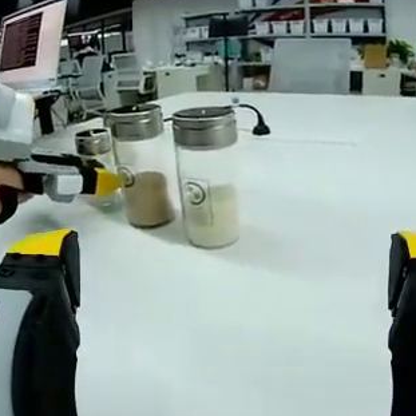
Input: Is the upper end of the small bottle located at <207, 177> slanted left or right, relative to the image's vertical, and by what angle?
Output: 4° left
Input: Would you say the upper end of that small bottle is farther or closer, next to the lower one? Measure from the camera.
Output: Closer
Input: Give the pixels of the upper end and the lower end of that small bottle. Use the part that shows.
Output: <203, 107> and <212, 247>
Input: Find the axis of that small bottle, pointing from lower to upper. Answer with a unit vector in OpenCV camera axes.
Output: x=-0.06, y=-0.87, z=-0.49
